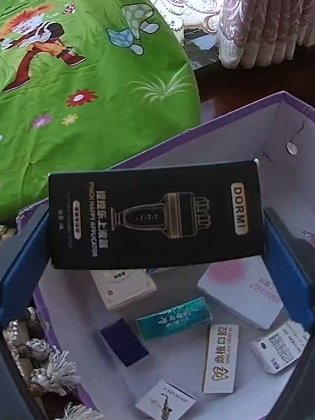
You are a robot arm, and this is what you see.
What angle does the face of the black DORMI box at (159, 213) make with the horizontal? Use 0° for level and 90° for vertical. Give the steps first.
Normal (right, down, forward): (-0.01, -0.03, -1.00)
Up: (-0.08, -0.39, -0.92)
Result: 21 degrees
